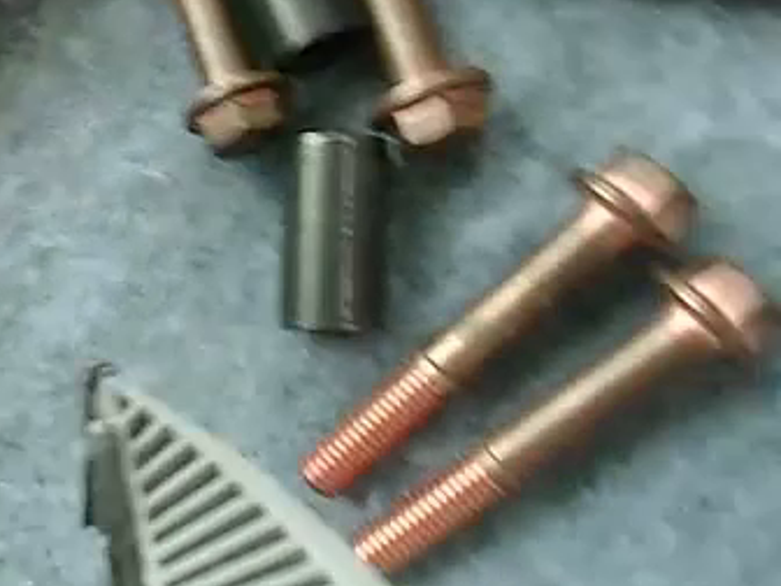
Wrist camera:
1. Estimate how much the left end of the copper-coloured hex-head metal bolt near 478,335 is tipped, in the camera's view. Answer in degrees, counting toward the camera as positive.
-3
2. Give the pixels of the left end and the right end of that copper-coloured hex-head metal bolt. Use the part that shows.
310,485 and 665,170
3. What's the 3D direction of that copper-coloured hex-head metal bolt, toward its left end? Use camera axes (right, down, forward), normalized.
[-0.71, 0.70, 0.08]
